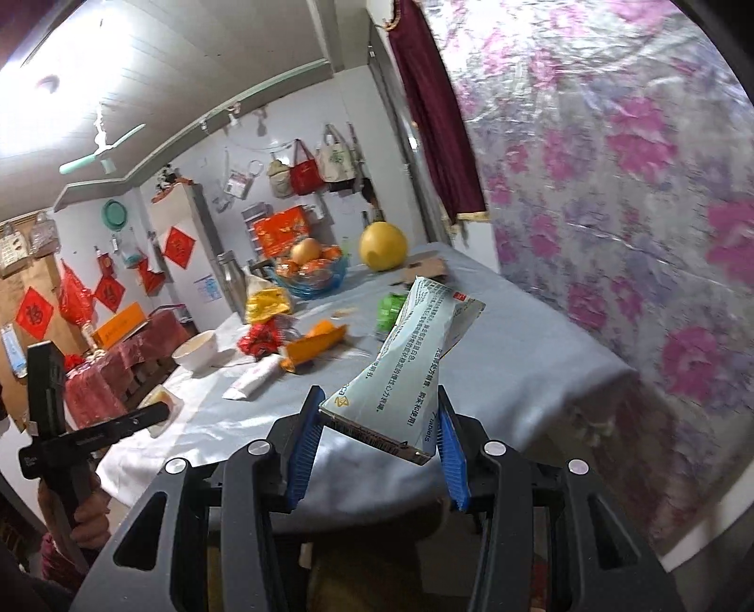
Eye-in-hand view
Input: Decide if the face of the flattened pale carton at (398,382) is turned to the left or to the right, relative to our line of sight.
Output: To the right.
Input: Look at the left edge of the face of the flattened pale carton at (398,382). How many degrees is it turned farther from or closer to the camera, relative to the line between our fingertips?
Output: Closer to the camera by 4 deg.
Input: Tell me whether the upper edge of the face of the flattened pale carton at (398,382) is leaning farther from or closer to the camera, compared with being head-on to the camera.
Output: Farther from the camera.
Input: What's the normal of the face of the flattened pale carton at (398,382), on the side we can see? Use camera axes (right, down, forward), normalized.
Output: x=0.07, y=-0.70, z=-0.71
